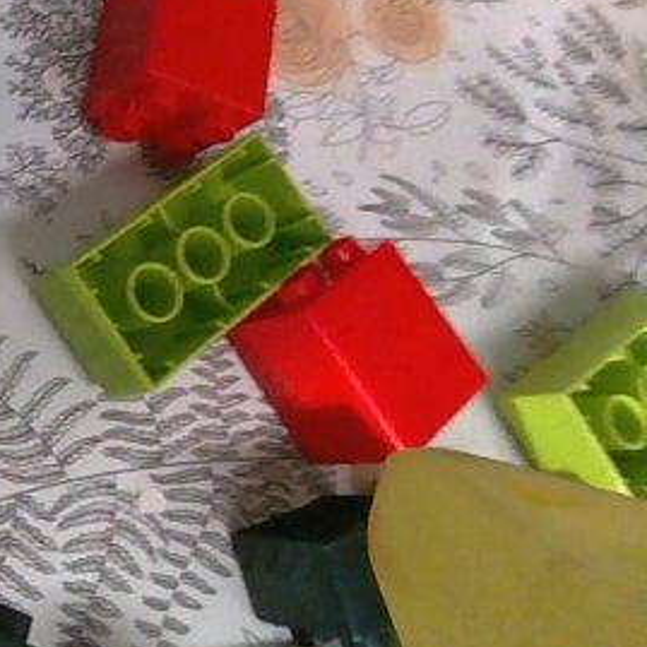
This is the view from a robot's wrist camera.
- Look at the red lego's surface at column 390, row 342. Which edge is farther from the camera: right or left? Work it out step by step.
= Normal (right, down, forward): (0.63, -0.17, -0.76)
Result: The right edge.
